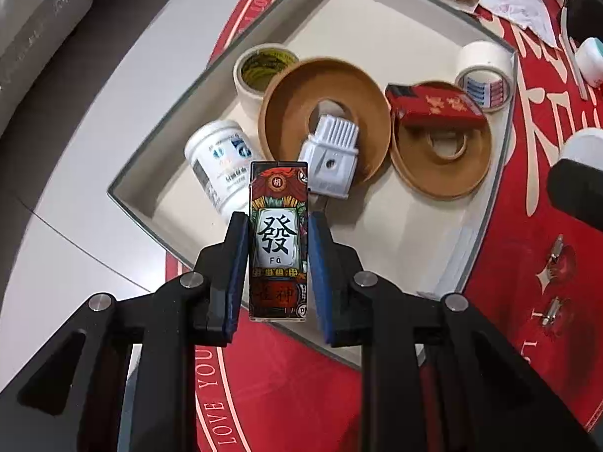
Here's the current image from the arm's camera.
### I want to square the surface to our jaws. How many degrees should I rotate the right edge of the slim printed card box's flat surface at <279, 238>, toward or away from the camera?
turn it 1° away from the camera

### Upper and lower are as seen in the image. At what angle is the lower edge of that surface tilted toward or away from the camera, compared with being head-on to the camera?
3° toward

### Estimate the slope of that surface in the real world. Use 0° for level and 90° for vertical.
3°

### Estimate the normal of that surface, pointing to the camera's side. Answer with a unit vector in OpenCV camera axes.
(0.08, -0.09, -0.99)

